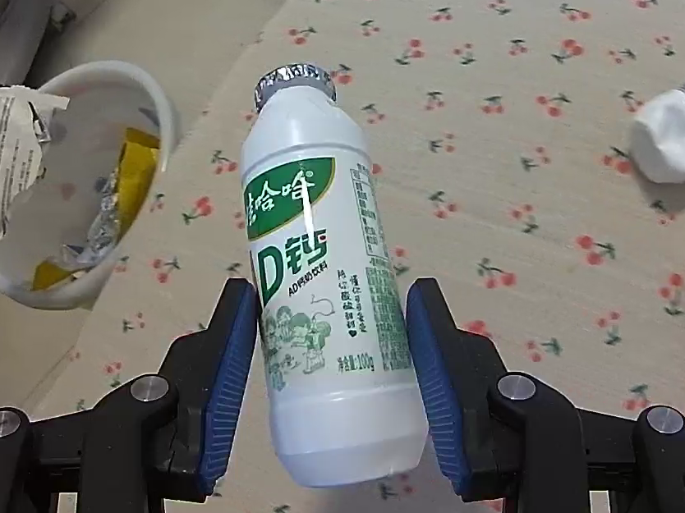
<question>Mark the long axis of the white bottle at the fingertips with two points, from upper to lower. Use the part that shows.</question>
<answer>(296,64) and (356,482)</answer>
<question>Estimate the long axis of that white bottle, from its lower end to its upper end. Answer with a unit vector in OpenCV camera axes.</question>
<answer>x=-0.15, y=-0.94, z=0.30</answer>
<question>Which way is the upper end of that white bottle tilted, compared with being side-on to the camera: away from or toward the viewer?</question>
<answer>Away.</answer>
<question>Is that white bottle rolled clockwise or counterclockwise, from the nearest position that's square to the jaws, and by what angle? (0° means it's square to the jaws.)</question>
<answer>11° CCW.</answer>
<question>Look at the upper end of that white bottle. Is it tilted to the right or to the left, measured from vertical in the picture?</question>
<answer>Left.</answer>
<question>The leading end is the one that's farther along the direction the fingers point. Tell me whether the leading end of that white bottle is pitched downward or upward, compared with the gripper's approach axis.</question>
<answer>Up.</answer>
